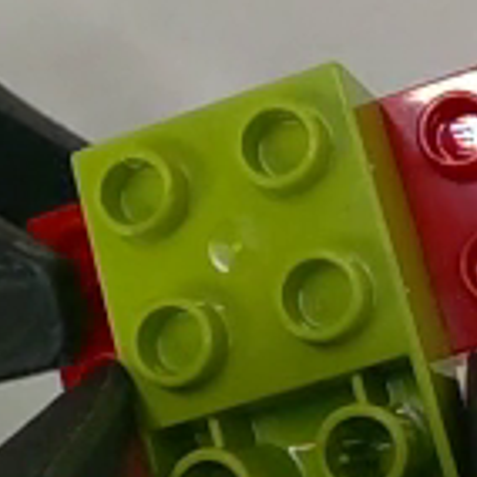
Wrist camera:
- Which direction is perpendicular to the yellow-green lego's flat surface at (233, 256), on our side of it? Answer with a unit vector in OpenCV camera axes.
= [-0.28, -0.19, -0.94]
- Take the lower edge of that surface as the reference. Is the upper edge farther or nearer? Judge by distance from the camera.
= farther
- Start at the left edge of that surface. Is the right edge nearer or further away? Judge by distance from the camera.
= nearer
